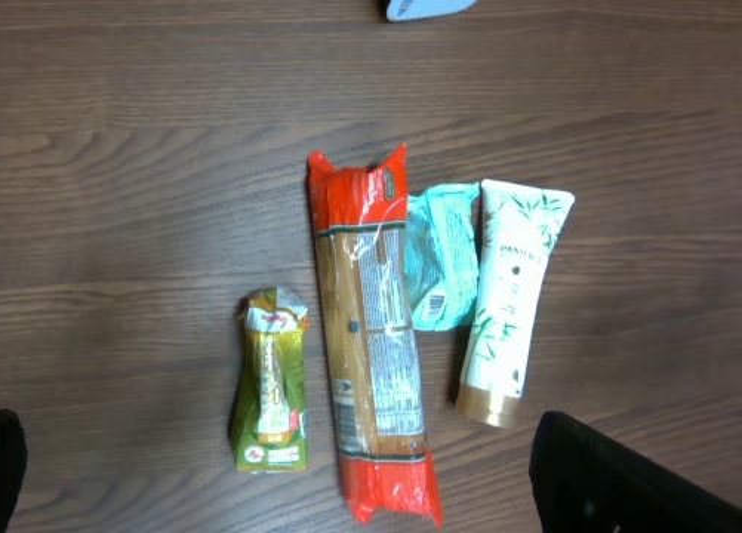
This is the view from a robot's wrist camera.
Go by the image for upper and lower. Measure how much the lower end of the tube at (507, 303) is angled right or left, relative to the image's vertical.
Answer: left by 10°
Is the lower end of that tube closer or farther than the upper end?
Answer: closer
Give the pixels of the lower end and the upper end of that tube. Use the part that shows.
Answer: (485, 423) and (528, 182)
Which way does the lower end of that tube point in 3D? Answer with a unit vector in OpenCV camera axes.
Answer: x=-0.21, y=0.95, z=-0.21
